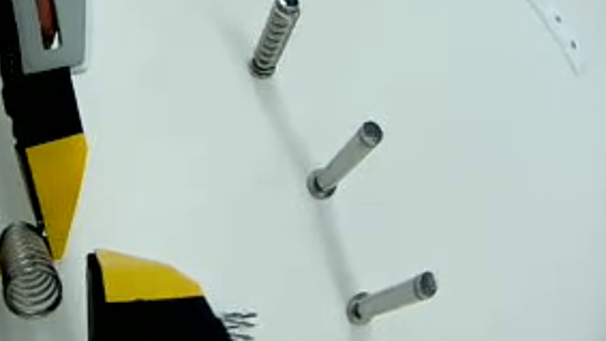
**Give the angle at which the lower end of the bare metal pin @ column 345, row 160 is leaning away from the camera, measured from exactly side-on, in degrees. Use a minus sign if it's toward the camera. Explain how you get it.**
Ends: lower column 311, row 193; upper column 378, row 125
Axis, upper to lower (right, down, forward): x=-0.38, y=0.39, z=0.84
Result: 53

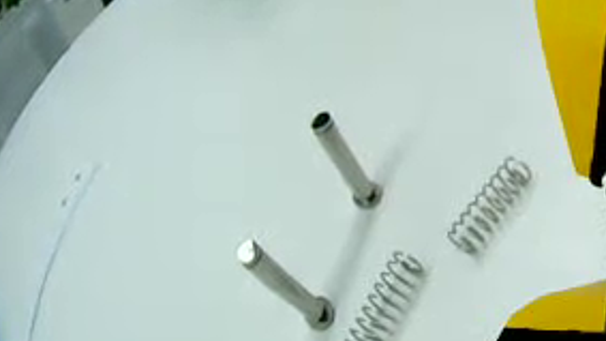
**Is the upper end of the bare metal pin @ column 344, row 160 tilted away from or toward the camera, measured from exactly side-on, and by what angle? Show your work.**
Ends: upper column 316, row 114; lower column 374, row 204
Axis, lower to upper (right, down, forward): x=-0.47, y=-0.60, z=-0.64
Result: 43 degrees toward the camera

